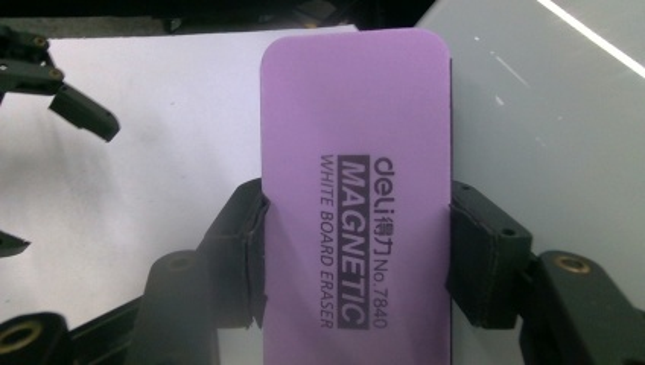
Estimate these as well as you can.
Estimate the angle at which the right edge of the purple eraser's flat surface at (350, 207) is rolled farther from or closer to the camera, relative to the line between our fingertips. closer by 7 degrees
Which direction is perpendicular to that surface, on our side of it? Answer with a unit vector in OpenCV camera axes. x=-0.12, y=0.04, z=-0.99
